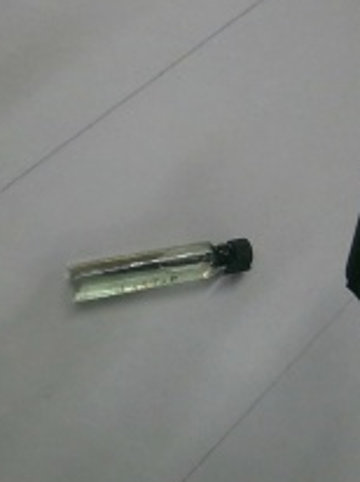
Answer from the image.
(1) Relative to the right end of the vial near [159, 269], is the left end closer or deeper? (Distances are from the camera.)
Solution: closer
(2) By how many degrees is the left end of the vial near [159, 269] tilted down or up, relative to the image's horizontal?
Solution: 10° down
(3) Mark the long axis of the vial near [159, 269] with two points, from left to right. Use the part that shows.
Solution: [70, 284] and [252, 253]
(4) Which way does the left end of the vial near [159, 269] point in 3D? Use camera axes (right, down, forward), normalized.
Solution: x=-0.95, y=0.16, z=-0.26
